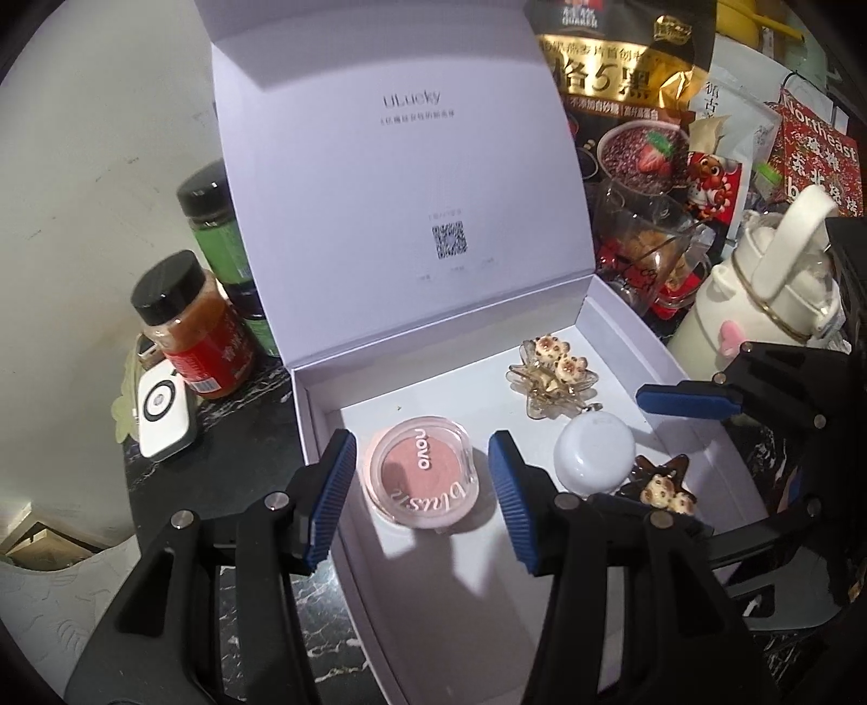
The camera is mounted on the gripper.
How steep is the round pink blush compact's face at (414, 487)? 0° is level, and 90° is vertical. 10°.
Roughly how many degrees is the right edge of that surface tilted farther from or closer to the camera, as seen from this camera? Farther by 1°.
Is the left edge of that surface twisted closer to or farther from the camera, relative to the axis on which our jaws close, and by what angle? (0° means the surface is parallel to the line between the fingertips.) Closer by 2°.
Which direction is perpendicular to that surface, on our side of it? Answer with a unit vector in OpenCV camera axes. x=0.07, y=-0.51, z=-0.85
